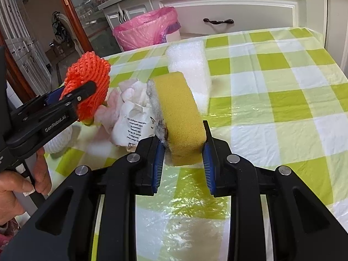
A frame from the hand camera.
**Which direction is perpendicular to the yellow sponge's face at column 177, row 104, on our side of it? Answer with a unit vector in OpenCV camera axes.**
[-0.04, -0.45, -0.89]

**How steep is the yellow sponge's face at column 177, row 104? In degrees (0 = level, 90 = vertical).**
20°

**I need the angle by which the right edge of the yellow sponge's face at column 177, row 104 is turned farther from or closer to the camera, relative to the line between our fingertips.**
0°

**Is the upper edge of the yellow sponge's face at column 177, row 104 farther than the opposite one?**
Yes

